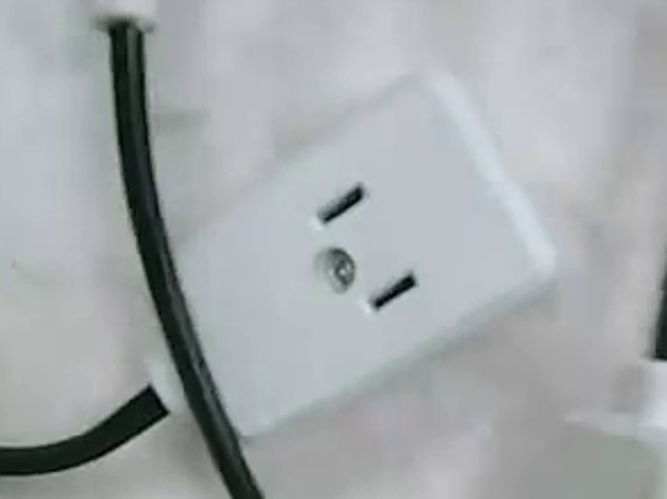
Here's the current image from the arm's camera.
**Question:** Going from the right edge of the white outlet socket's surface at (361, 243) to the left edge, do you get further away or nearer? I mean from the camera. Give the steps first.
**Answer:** Normal (right, down, forward): x=-0.42, y=0.01, z=-0.91
Result: Further away

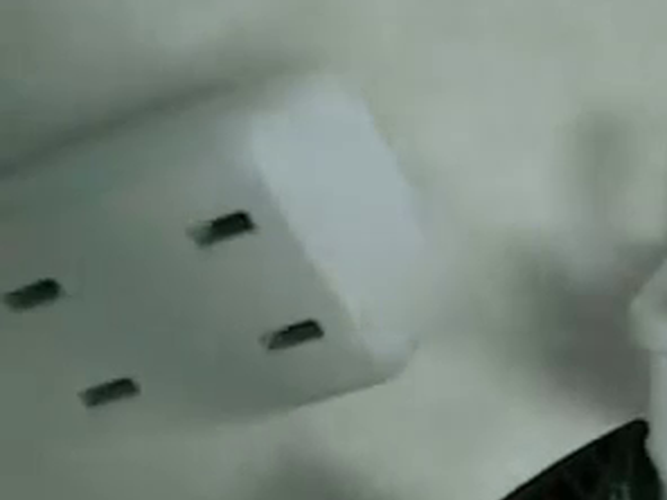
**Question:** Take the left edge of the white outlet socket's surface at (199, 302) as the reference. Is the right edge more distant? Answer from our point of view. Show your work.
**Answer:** Normal (right, down, forward): x=-0.35, y=0.43, z=-0.83
Result: No

